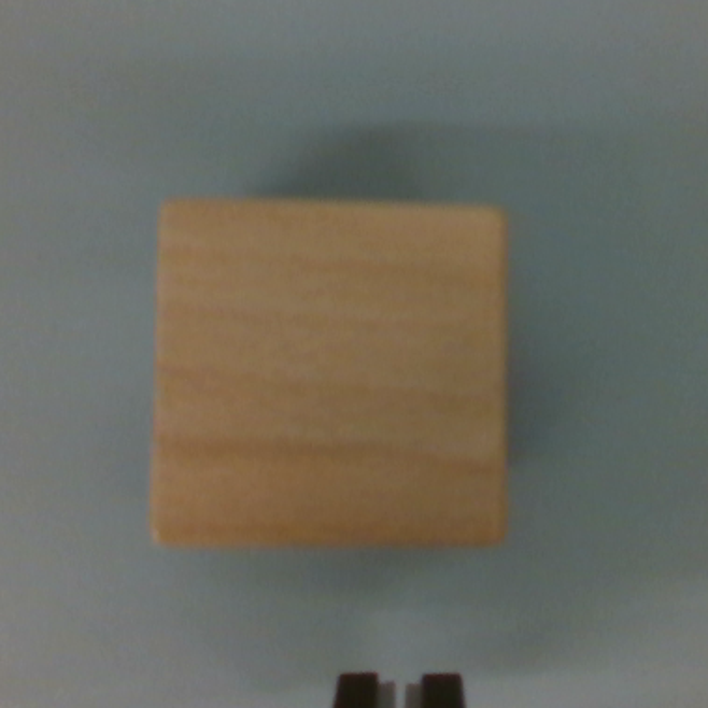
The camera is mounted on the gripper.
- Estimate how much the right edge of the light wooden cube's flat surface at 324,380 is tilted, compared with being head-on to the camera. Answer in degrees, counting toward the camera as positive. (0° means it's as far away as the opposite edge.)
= -2
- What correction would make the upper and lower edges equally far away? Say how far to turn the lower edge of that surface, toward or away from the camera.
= Turn it toward the camera by 3 deg
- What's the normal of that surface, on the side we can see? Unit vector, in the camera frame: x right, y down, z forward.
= x=0.06, y=0.03, z=-1.00
